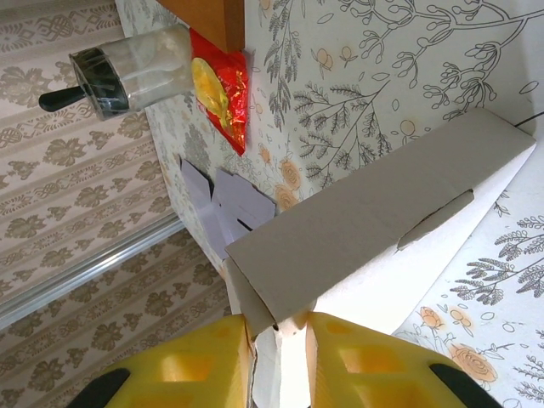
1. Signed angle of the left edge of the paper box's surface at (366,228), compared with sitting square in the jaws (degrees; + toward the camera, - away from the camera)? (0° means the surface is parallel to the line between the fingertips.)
2
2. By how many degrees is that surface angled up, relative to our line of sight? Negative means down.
35
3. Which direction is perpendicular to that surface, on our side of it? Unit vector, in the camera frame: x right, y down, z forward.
x=0.02, y=-0.61, z=-0.79
